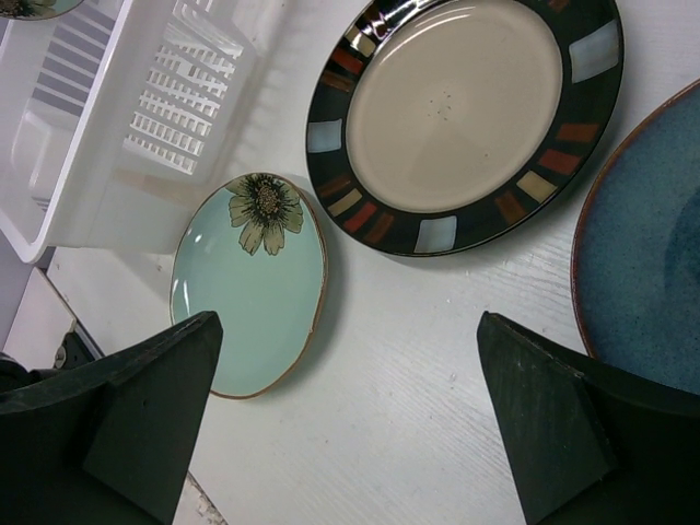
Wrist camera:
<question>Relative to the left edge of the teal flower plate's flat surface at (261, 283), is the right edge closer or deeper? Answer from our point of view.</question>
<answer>Closer.</answer>
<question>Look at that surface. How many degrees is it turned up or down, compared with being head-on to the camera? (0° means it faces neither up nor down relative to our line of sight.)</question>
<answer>6 degrees up.</answer>
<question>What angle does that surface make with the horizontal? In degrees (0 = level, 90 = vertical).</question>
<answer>2 degrees.</answer>
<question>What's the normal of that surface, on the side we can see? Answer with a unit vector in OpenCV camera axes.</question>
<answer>(-0.58, -0.11, -0.81)</answer>
